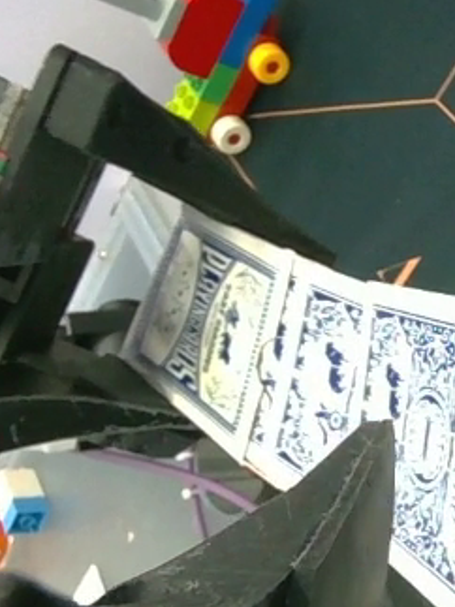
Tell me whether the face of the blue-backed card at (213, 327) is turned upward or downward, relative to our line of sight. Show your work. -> Normal (right, down, forward): (-0.84, -0.14, -0.52)
Result: Upward
